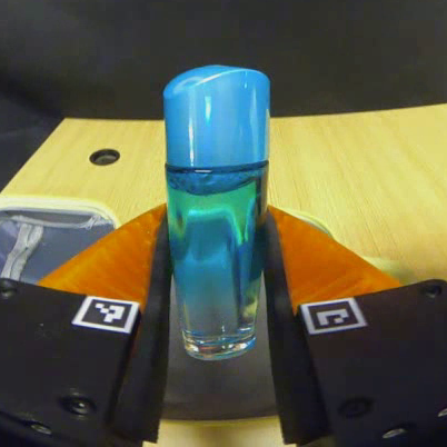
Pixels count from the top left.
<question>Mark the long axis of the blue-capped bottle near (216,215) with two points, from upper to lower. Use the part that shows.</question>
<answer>(213,66) and (221,359)</answer>
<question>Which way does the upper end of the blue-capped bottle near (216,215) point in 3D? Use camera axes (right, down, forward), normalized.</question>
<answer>(-0.02, -0.91, -0.41)</answer>
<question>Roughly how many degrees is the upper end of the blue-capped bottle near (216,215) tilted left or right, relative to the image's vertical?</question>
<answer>2° left.</answer>
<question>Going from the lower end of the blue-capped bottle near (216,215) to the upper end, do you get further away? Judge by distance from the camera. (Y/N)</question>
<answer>N</answer>
